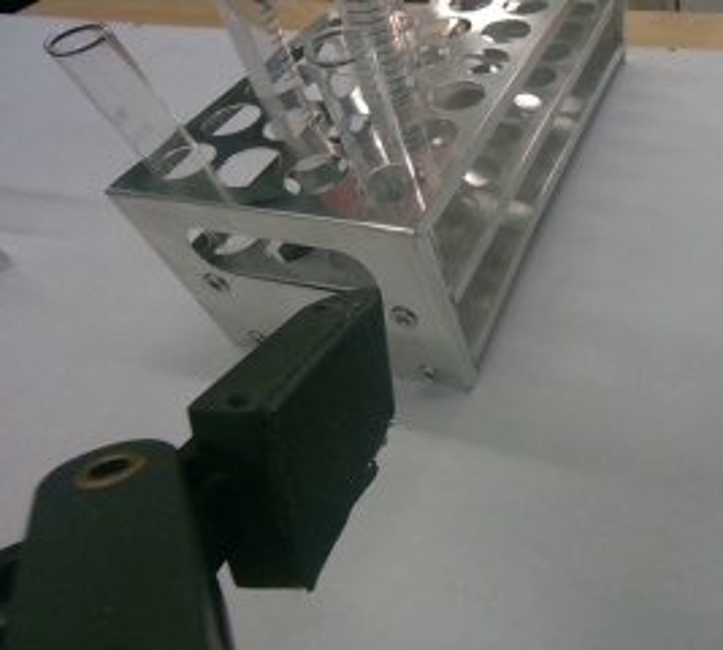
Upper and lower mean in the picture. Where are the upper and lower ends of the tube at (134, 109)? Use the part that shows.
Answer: (69, 29) and (189, 176)
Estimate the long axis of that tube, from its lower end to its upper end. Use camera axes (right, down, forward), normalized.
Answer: [-0.35, -0.56, -0.75]
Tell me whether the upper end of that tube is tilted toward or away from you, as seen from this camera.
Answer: toward
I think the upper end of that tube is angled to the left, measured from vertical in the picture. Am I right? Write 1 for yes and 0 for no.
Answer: 1
